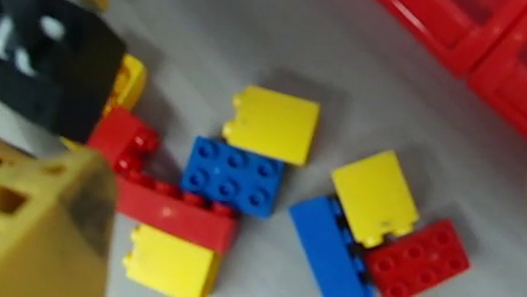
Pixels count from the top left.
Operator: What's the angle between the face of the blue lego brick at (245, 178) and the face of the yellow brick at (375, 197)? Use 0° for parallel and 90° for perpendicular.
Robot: 1°
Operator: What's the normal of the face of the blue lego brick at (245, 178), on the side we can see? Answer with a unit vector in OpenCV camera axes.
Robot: x=-0.10, y=-0.12, z=-0.99
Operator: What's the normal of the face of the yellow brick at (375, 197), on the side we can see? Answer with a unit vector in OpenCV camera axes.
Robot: x=-0.11, y=-0.12, z=-0.99
